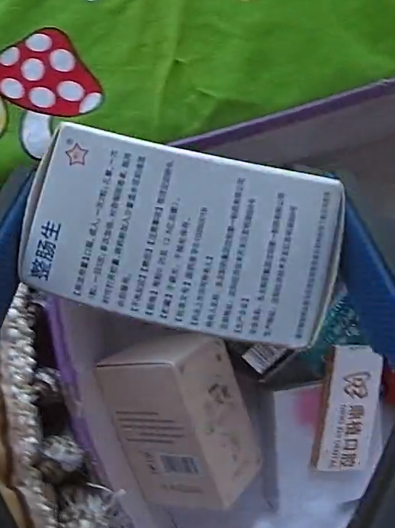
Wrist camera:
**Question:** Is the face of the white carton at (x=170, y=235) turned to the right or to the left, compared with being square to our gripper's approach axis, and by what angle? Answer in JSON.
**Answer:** {"direction": "right", "degrees": 1}

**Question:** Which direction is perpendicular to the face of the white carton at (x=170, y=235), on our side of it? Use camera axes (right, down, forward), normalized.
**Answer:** (0.04, 0.01, -1.00)

